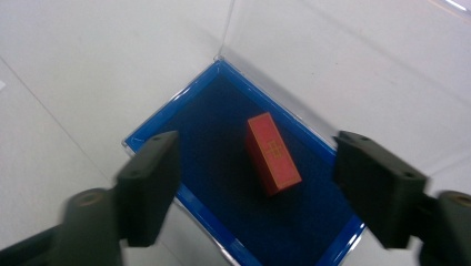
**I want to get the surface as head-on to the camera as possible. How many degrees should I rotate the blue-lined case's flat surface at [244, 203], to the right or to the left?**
turn it to the left by 2°

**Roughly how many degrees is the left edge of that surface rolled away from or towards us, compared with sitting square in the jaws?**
away from us by 1°

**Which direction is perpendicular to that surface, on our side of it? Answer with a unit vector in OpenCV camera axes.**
(0.00, -0.34, -0.94)

